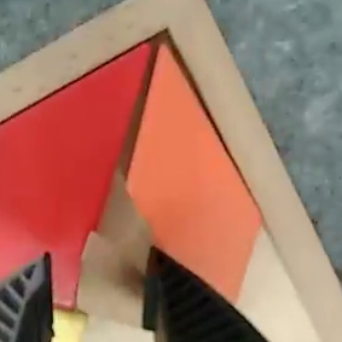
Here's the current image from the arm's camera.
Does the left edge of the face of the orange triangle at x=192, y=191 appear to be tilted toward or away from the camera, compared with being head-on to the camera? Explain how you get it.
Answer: Normal (right, down, forward): (0.12, 0.19, -0.97)
Result: toward the camera
